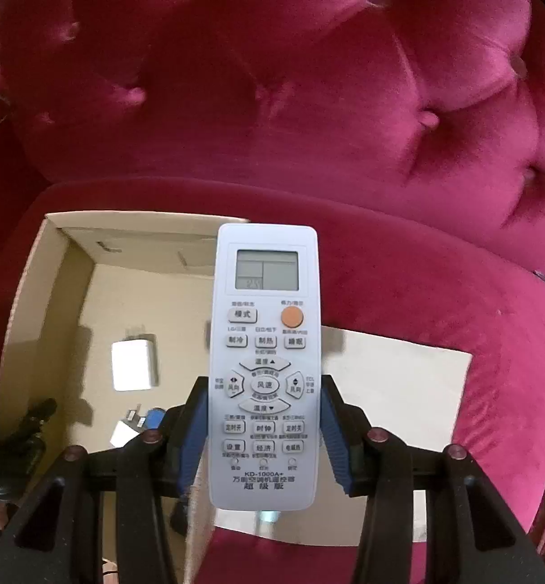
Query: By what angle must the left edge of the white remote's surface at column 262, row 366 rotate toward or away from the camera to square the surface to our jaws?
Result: turn it 1° away from the camera
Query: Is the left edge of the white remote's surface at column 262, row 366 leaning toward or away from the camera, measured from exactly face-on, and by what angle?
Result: 1° toward
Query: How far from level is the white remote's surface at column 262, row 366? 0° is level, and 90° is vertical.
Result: 8°
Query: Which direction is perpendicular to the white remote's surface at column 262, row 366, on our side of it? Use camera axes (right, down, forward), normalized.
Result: [0.05, -0.25, -0.97]
